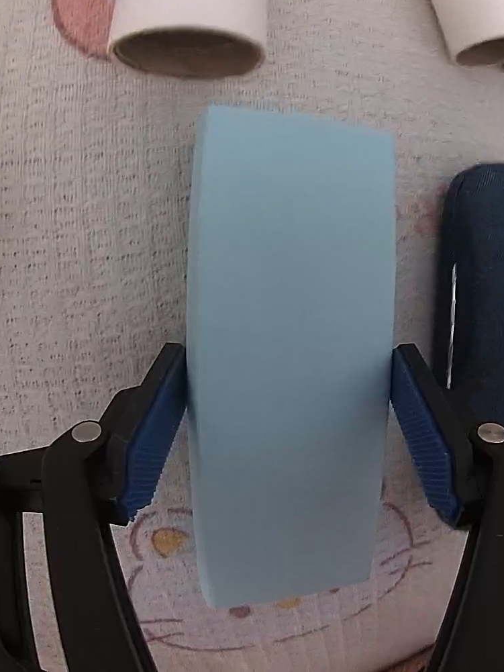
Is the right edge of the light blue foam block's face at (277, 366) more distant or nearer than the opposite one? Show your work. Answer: Normal (right, down, forward): x=0.17, y=0.13, z=-0.98
Result: more distant
